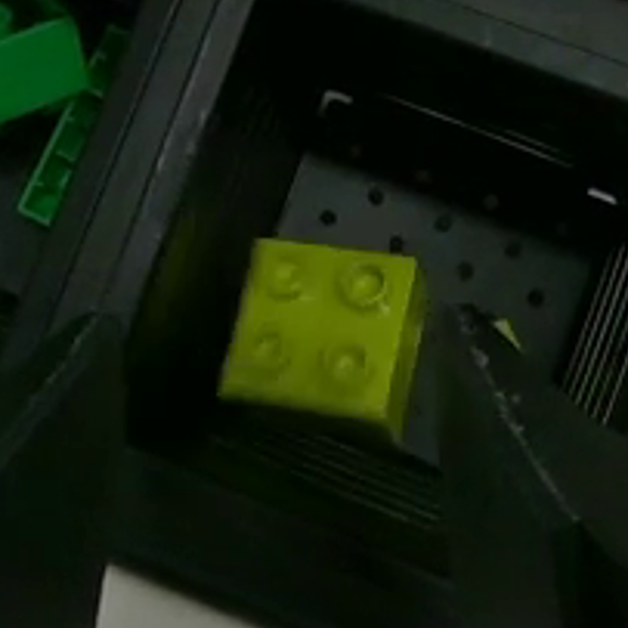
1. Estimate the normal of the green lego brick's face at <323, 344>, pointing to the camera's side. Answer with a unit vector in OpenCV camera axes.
x=-0.13, y=-0.11, z=-0.99
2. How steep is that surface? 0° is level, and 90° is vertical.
7°
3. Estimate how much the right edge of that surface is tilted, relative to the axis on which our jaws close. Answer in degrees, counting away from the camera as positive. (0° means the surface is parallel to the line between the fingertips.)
-7
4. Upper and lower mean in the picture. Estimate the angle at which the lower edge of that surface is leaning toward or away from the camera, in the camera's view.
5° toward
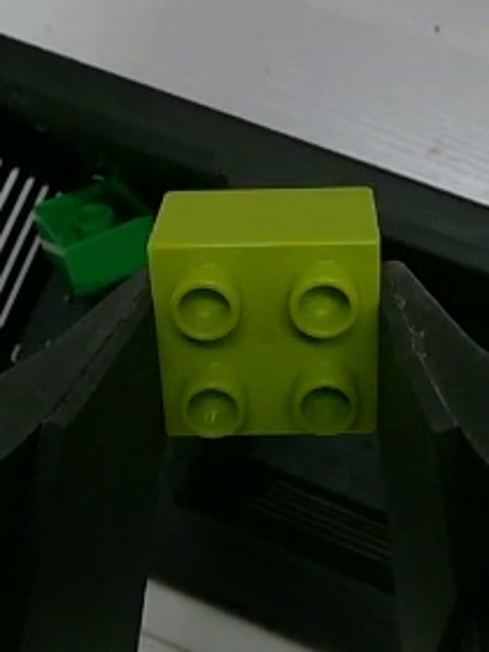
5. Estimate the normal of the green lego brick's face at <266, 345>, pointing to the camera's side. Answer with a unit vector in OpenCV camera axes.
x=-0.02, y=0.46, z=-0.89
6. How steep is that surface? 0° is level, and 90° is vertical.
31°
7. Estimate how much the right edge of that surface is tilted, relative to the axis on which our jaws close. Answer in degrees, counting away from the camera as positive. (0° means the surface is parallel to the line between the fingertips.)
3
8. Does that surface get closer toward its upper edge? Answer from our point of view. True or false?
true
